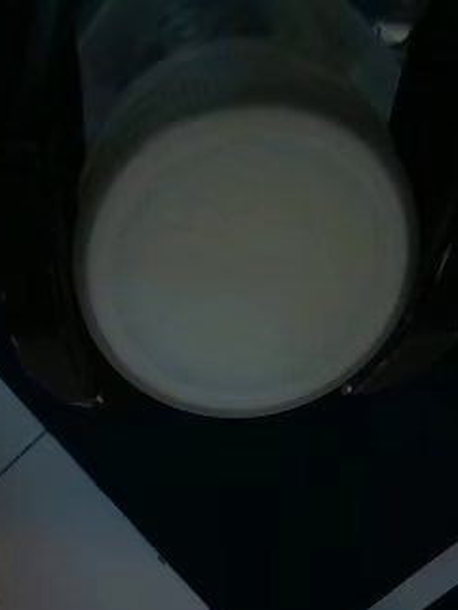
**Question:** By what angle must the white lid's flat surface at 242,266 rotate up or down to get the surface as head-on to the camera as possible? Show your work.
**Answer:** Normal (right, down, forward): x=0.09, y=0.39, z=-0.92
Result: Turn it up by 20 degrees.

